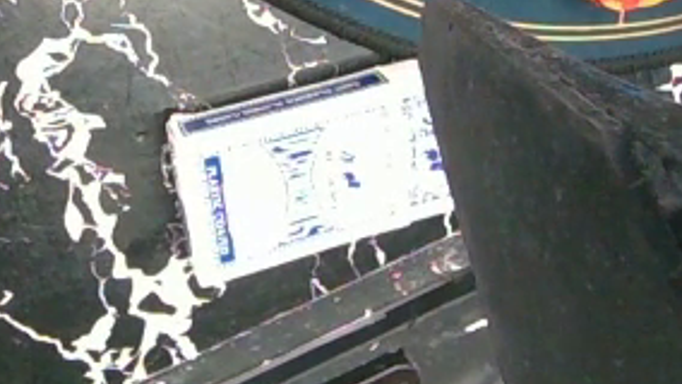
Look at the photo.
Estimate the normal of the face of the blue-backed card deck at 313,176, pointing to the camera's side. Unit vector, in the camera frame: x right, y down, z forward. [0.40, 0.48, -0.78]
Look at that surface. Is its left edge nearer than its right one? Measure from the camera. yes
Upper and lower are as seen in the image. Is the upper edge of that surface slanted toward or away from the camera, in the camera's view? toward the camera
